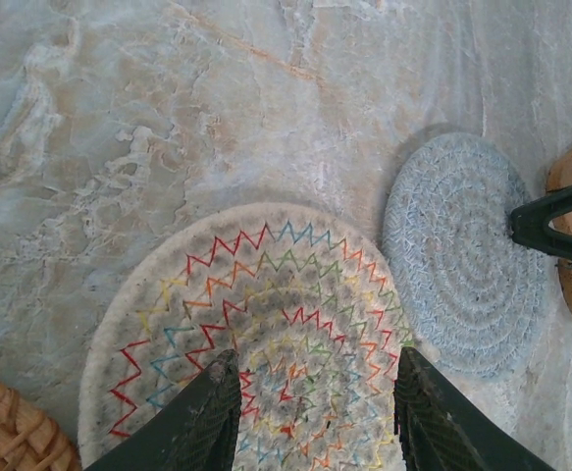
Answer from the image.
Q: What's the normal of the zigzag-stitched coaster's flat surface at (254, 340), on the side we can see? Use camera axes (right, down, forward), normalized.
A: (0.46, -0.10, -0.88)
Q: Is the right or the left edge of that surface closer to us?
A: Left
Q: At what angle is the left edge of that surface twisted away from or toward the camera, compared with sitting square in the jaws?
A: Toward by 32 degrees
